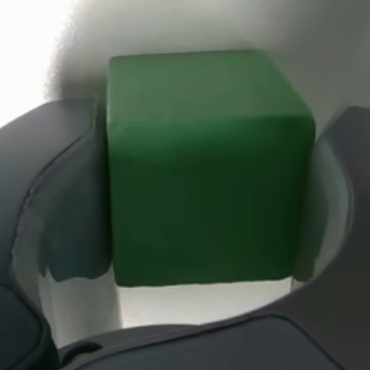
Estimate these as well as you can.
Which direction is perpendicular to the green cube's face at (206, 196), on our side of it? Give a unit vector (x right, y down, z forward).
(0.12, 0.42, -0.90)
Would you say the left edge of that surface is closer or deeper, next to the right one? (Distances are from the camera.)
closer
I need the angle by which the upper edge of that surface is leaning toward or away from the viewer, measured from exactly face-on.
26° toward
